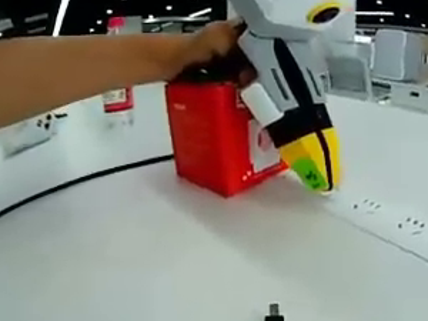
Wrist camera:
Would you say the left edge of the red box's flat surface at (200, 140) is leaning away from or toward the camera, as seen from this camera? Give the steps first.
Normal (right, down, forward): (-0.75, 0.32, -0.58)
Result: away from the camera
